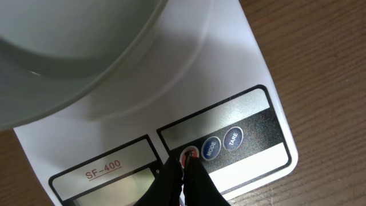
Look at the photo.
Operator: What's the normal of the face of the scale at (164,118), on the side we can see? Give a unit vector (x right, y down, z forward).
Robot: x=0.02, y=0.14, z=-0.99
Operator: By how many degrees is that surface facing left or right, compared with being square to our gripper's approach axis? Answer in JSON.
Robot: {"direction": "right", "degrees": 2}
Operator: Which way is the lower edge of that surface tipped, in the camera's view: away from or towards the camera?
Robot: Away
